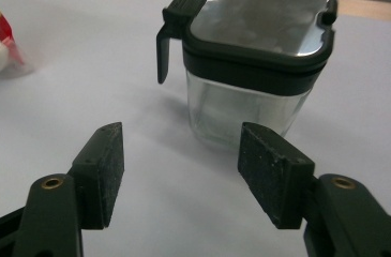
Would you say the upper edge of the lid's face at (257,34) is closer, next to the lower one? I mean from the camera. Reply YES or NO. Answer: NO
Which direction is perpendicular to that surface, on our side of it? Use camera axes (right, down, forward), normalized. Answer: [-0.01, -0.51, -0.86]
